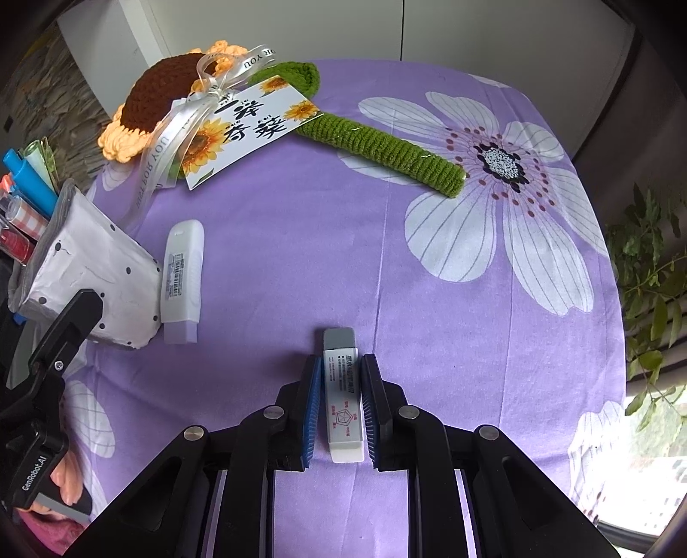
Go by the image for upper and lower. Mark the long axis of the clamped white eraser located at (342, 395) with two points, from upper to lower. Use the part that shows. (339, 328) and (345, 463)
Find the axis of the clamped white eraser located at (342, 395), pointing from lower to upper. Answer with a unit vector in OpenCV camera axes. (-0.04, -0.93, 0.37)
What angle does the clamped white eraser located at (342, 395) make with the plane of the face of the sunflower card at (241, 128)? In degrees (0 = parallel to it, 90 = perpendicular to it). 7 degrees
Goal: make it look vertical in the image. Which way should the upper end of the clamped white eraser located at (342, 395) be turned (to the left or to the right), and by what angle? Turn it right by 2 degrees
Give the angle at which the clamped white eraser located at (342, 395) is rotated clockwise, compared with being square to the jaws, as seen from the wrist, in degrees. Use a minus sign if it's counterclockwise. -3
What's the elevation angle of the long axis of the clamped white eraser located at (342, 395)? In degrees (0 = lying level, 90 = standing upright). 1 degree
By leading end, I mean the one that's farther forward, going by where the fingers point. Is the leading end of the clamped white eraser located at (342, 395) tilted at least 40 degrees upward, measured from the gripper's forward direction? Yes
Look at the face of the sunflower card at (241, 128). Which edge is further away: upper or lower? Upper
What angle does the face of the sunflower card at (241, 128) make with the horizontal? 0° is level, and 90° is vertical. 8 degrees
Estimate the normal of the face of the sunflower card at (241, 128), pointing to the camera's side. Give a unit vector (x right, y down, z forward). (-0.04, -0.25, -0.97)
